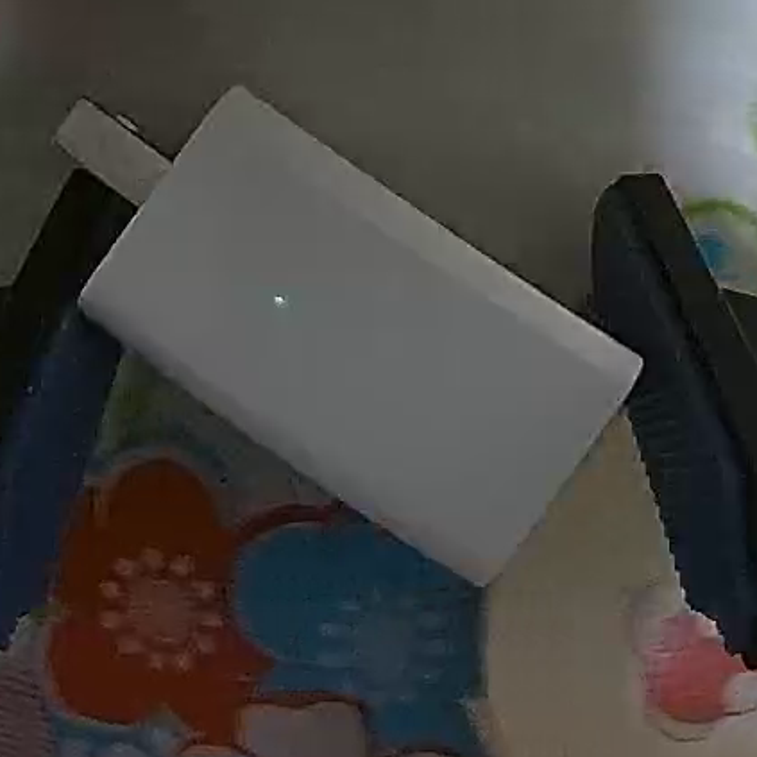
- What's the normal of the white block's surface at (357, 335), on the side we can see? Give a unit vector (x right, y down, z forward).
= (-0.01, 0.12, -0.99)
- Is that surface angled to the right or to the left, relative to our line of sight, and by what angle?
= To the left by 2°
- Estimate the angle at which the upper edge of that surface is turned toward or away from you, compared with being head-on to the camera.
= Toward me by 5°
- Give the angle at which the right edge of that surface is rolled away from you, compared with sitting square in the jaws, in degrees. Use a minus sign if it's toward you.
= -2
